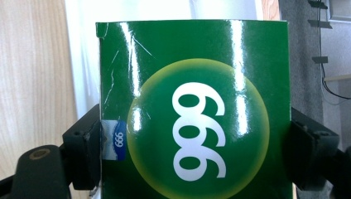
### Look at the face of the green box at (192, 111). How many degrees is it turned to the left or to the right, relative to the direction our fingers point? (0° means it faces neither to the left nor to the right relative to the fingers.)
1° to the left

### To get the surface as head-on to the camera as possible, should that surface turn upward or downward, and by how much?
turn it 6° upward

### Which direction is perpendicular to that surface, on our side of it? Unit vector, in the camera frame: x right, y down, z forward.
[-0.01, 0.04, -1.00]

